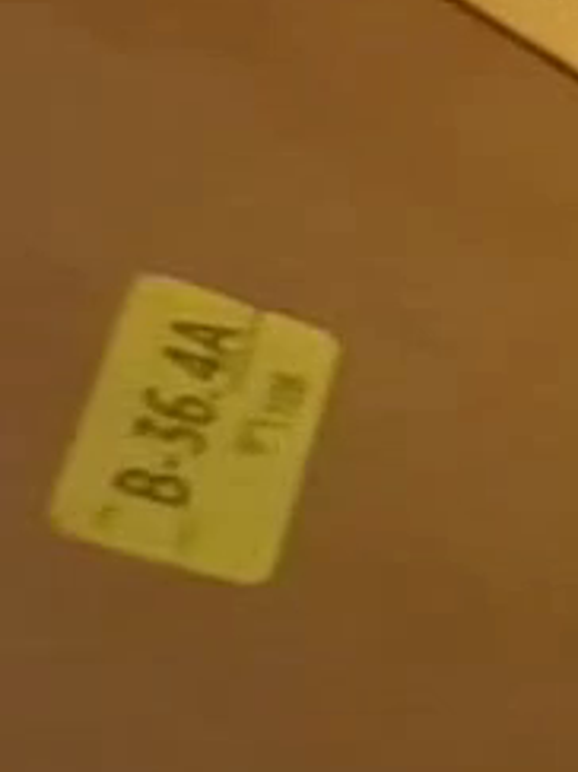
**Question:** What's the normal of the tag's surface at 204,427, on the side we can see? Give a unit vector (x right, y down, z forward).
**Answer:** [0.32, -0.55, -0.77]

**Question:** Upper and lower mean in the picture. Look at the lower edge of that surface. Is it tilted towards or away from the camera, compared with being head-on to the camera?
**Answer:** towards the camera

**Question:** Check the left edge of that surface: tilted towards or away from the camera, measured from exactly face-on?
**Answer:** towards the camera

